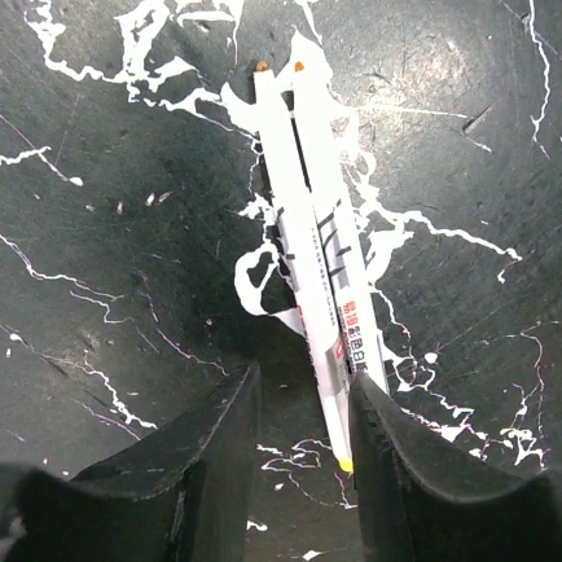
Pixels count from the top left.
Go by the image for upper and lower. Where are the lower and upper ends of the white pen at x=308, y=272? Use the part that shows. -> x=351, y=471 and x=261, y=62
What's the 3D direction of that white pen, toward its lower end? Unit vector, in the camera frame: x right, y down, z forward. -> (0.22, 0.90, 0.37)
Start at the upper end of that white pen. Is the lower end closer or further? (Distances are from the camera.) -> further
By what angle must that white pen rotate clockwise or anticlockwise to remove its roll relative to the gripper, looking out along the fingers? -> turn it clockwise by 13 deg
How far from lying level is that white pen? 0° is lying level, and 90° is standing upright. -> 3 deg
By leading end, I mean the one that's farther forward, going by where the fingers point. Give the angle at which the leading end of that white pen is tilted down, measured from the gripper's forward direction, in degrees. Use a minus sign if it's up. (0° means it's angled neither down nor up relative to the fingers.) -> -67
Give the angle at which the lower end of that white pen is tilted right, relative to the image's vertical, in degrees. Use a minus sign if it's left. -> 12
